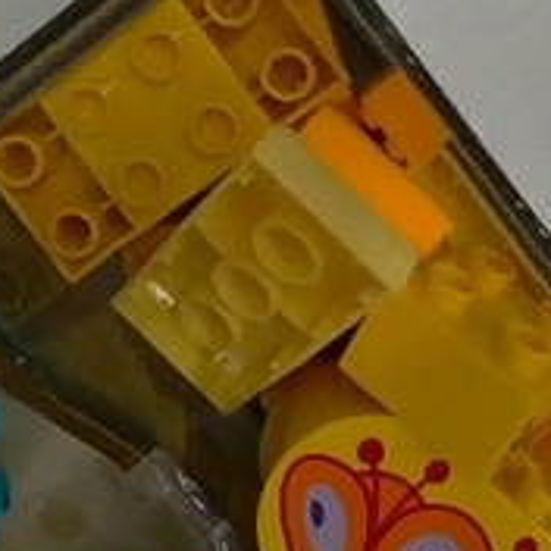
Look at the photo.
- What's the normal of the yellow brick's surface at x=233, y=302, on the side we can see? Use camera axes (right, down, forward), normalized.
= (-0.12, 0.45, -0.88)
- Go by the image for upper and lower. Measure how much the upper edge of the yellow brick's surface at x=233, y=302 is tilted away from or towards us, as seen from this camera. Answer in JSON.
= {"direction": "towards", "degrees": 29}
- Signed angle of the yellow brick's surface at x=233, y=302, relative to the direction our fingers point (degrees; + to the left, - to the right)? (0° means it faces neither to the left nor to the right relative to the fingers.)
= 6
